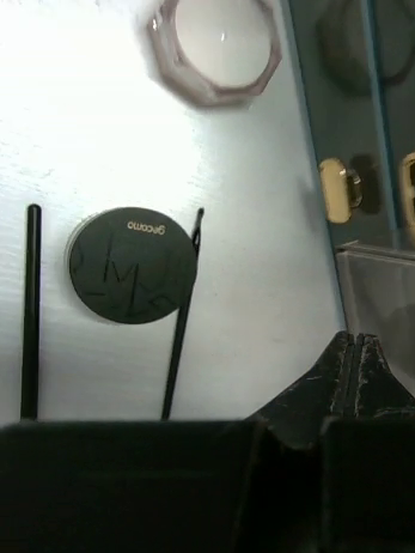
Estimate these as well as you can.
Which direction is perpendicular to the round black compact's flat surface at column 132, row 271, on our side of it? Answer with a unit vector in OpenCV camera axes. [0.28, 0.14, -0.95]
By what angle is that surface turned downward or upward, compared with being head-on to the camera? 7° downward.
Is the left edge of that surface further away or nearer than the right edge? Nearer.
